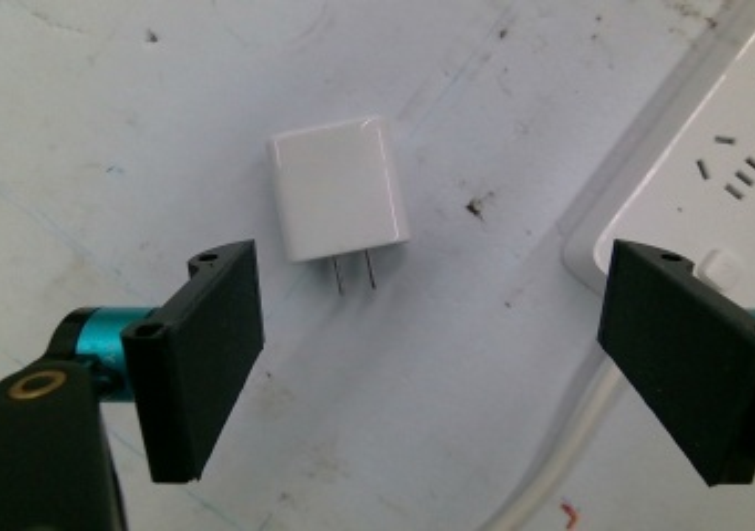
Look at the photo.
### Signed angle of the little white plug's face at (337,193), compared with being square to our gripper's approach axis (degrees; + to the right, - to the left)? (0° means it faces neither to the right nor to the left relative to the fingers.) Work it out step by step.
Normal (right, down, forward): [-0.05, -0.05, -1.00]
Fingers: [0.02, -0.30, 0.95]
Result: -1

